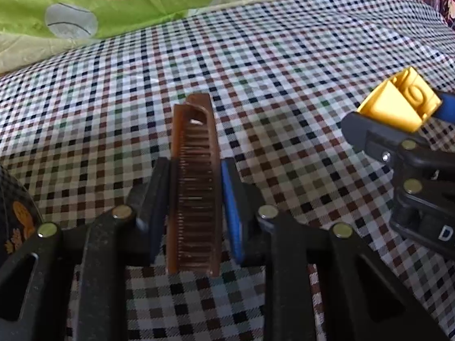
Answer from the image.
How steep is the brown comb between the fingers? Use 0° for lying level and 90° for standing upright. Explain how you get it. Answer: Ends: upper (x=194, y=93); lower (x=195, y=276)
Axis, lower to upper (right, down, forward): (-0.06, -0.95, 0.30)
Up: (-0.01, -0.49, -0.87)
Result: 12°
